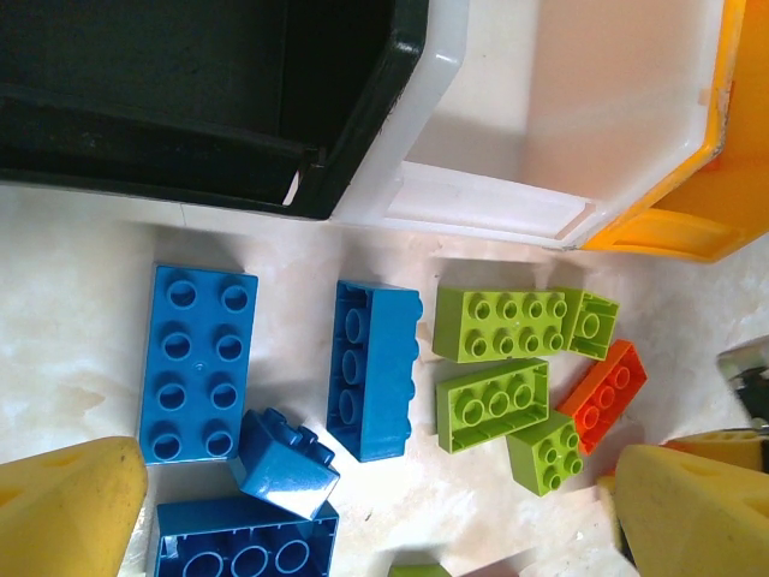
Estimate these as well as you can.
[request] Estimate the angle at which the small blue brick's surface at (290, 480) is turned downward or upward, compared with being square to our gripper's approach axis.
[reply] 18 deg up.
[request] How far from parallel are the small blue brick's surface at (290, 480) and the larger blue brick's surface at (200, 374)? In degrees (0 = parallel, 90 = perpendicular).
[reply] 2 deg.
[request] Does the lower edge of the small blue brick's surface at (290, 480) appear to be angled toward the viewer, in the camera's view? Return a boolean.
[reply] False
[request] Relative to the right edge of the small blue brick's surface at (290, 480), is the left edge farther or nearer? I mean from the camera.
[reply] Nearer.
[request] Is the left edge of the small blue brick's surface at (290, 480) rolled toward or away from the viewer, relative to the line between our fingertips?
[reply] Toward.
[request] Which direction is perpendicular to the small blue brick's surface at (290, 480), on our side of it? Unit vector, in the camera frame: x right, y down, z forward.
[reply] x=0.47, y=0.11, z=-0.87
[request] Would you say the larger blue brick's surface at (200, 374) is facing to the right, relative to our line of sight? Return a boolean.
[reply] True
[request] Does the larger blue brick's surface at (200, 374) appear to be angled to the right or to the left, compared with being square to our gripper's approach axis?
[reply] Right.
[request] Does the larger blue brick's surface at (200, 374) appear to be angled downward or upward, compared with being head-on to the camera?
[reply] Down.
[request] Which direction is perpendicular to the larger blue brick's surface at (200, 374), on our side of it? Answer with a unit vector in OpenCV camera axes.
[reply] x=0.49, y=0.09, z=-0.87
